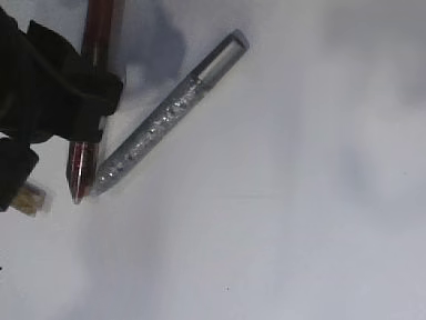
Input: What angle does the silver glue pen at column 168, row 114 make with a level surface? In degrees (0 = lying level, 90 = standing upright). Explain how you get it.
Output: Ends: upper column 244, row 38; lower column 90, row 193
Axis, lower to upper (right, down, forward): x=0.68, y=-0.65, z=-0.35
Up: x=-0.45, y=0.02, z=-0.89
Result: 0 deg
